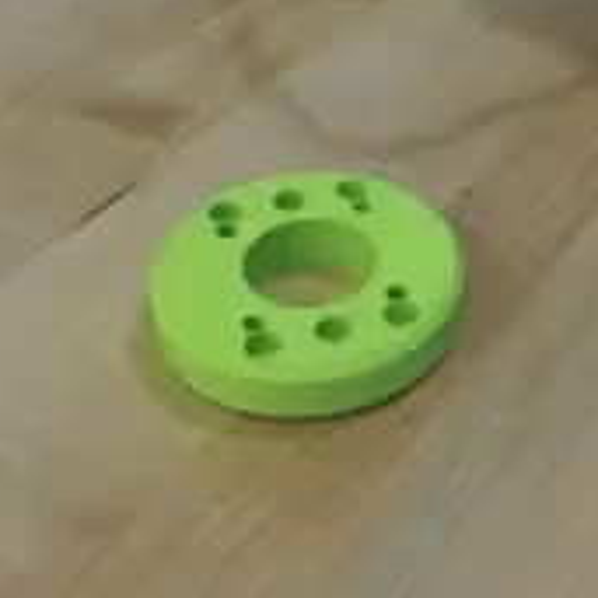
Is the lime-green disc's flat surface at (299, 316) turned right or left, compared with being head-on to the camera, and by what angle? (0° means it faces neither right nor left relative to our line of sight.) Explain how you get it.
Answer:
Normal (right, down, forward): (-0.06, -0.71, -0.70)
Result: Left by 5 deg.
